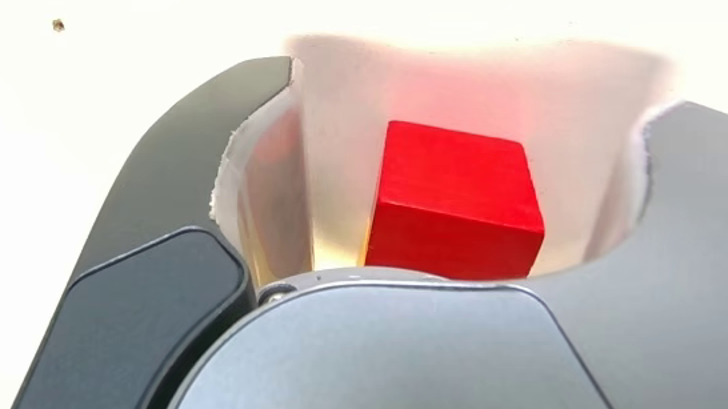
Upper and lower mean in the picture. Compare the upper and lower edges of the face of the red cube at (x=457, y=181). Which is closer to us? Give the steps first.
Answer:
Normal (right, down, forward): [0.15, -0.74, -0.65]
Result: The lower edge.
